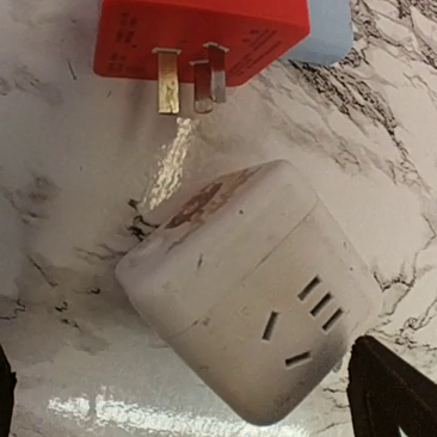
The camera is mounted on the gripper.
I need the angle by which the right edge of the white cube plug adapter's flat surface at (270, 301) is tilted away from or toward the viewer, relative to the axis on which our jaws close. Away by 14°.
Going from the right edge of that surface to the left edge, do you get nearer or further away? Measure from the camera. Nearer.
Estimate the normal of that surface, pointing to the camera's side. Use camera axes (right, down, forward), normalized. (0.34, -0.01, -0.94)
